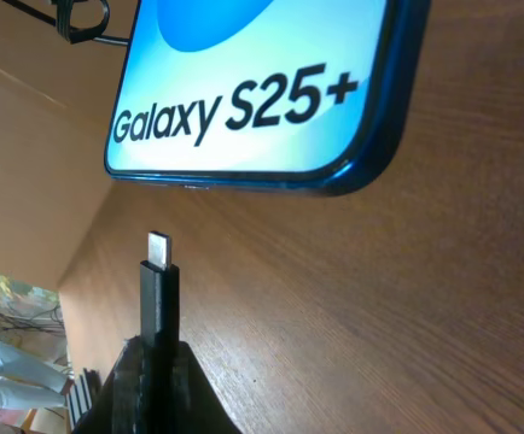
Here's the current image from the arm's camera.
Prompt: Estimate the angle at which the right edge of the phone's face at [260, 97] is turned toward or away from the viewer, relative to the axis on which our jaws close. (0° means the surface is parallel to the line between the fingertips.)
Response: 51° toward the viewer.

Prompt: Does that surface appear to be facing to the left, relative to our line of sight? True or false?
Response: True.

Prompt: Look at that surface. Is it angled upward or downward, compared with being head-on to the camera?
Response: Upward.

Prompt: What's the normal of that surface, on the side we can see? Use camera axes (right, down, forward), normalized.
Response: (-0.62, -0.22, -0.76)

